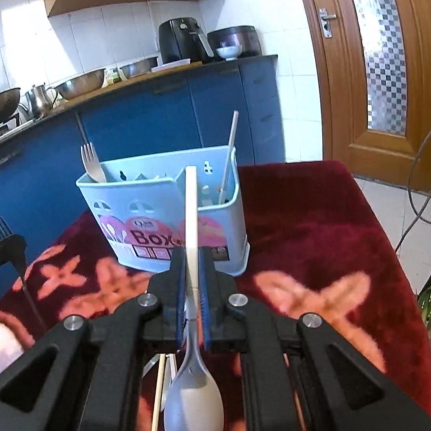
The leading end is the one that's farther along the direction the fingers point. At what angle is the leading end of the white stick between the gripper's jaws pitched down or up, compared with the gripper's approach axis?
Up by 49 deg

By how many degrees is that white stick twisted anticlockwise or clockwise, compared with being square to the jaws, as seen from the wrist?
0 deg

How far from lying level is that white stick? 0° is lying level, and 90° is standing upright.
35 deg

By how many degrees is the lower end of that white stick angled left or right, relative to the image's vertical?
0 deg

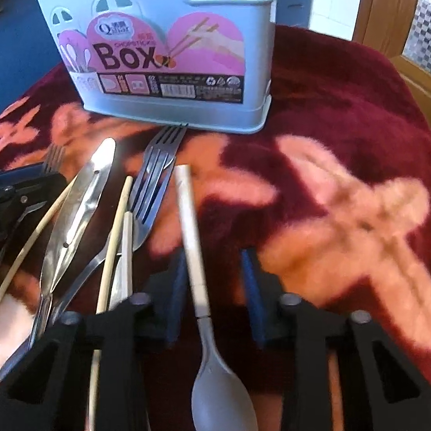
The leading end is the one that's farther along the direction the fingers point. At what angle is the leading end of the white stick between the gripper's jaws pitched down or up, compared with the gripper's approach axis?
Up by 40 deg

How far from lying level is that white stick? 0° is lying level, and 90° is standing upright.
1 deg

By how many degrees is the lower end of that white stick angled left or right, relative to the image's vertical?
Right by 9 deg

